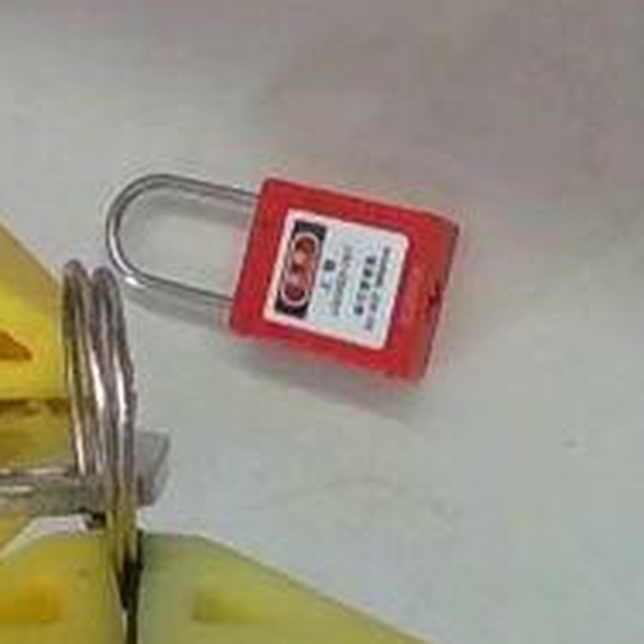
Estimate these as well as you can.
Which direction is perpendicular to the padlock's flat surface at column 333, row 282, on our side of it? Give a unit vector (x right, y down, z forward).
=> (-0.27, -0.04, -0.96)
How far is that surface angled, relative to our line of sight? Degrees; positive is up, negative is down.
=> 4
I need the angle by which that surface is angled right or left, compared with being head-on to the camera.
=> 15° left
